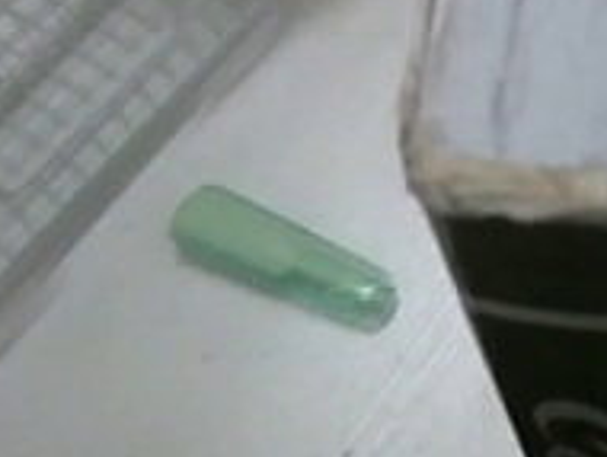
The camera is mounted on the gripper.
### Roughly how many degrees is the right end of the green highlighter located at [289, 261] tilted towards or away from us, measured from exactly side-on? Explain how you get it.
Ends: right [395, 310]; left [177, 209]
Axis, left to right (right, down, forward): (0.87, 0.41, -0.28)
Result: 16° towards us

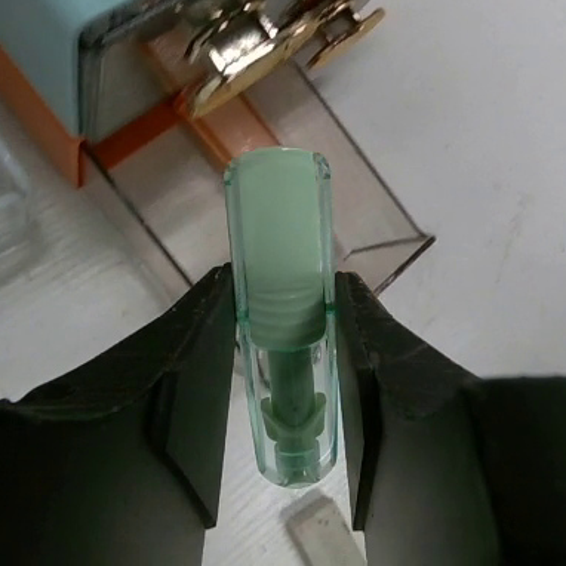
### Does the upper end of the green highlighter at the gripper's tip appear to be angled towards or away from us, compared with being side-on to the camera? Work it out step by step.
Ends: upper [273, 147]; lower [297, 486]
Axis, lower to upper (right, down, forward): (-0.07, -0.98, -0.19)
Result: Towards us

